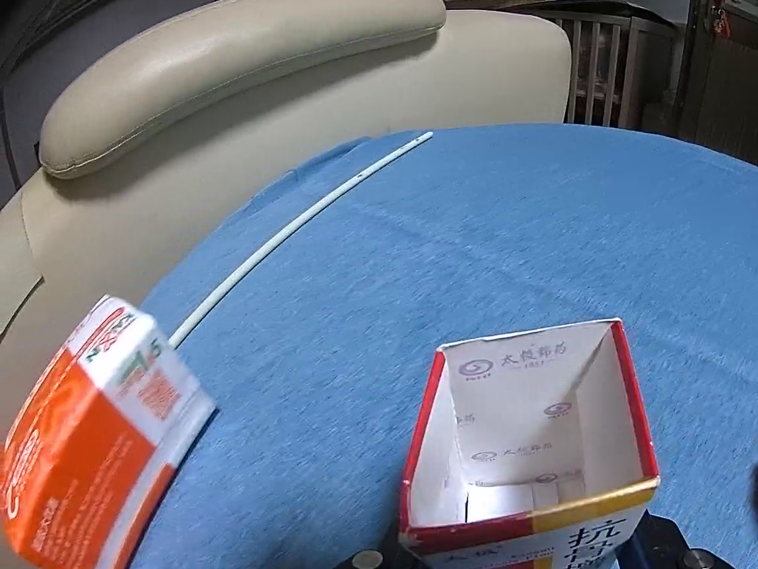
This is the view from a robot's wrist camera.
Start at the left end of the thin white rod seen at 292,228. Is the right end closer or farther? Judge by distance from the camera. Farther
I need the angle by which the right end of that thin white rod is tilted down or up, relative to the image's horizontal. Up by 39 degrees
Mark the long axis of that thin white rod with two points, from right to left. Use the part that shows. 432,133 and 171,345
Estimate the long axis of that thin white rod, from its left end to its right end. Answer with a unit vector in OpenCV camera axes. [0.56, -0.59, 0.57]
